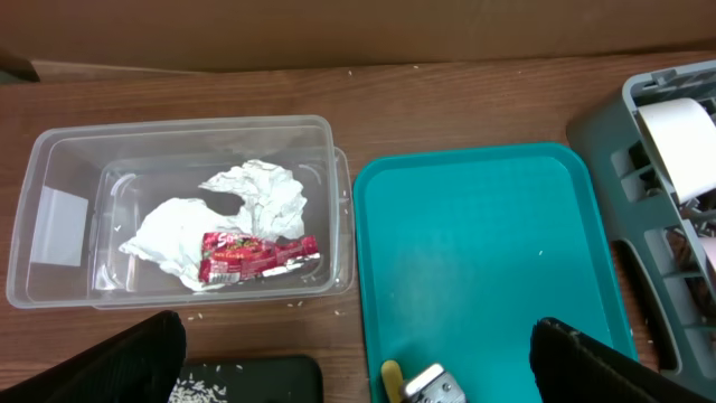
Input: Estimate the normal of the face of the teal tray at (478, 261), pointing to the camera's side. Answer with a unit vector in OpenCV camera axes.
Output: (-0.01, -0.25, -0.97)
